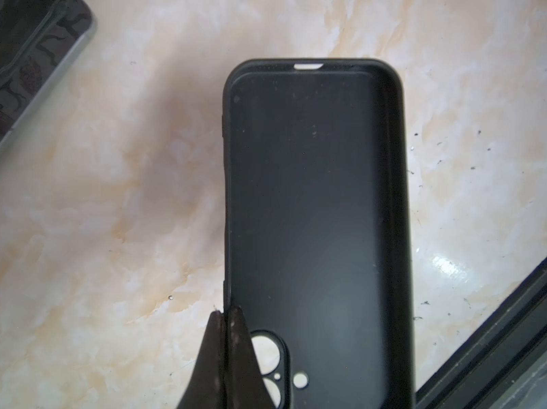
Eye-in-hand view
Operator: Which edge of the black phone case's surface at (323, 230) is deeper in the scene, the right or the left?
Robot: the right edge
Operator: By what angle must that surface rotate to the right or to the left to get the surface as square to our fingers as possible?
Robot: turn it 1 deg to the right
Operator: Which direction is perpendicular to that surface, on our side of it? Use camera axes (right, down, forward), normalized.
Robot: x=0.21, y=0.02, z=-0.98
